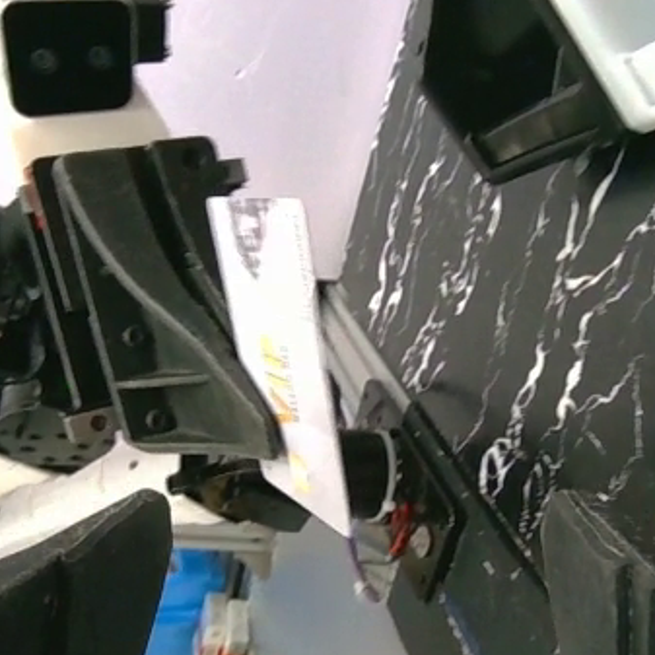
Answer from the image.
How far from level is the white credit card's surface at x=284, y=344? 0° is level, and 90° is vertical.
25°
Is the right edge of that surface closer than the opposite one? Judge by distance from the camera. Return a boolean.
True
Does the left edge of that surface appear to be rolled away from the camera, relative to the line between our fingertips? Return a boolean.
True
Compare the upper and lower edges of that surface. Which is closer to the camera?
Upper
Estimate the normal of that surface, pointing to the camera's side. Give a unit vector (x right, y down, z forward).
(-0.86, 0.23, -0.46)
